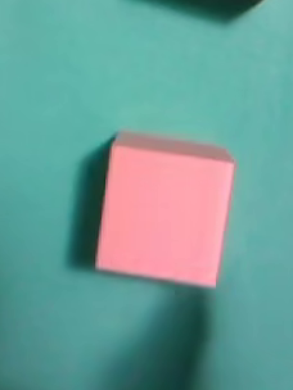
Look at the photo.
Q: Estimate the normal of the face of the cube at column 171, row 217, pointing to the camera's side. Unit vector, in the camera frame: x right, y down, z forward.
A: [-0.04, 0.21, -0.98]
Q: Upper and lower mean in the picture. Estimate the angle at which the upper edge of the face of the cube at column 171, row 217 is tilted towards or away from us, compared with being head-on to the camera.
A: towards us by 14 degrees
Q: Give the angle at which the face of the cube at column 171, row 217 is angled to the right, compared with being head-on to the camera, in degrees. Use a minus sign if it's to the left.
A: 0
